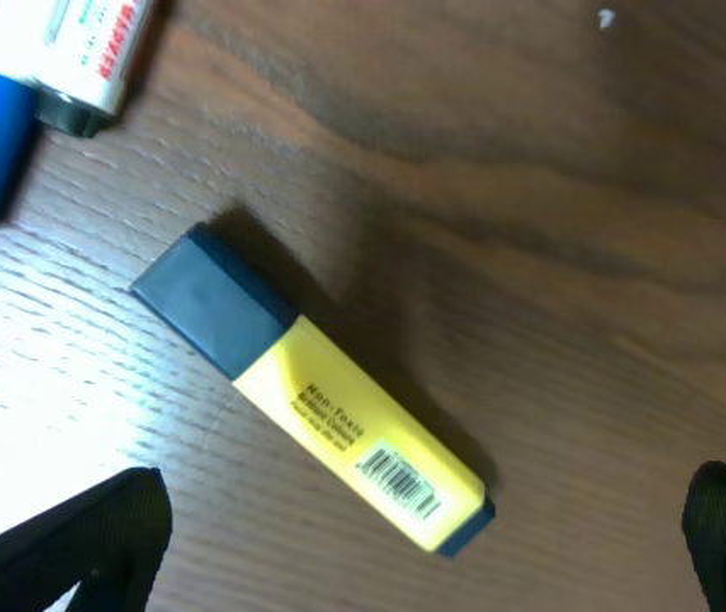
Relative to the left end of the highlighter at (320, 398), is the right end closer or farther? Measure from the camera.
Farther.

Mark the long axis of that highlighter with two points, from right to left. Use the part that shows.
(477, 537) and (161, 256)

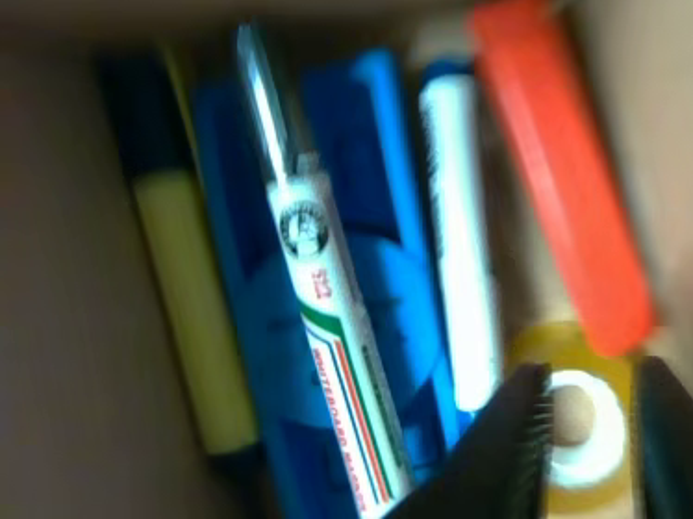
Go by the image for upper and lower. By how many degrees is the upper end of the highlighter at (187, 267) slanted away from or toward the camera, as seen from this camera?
Toward the camera by 4°.

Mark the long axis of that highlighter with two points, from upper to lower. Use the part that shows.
(131, 52) and (243, 480)

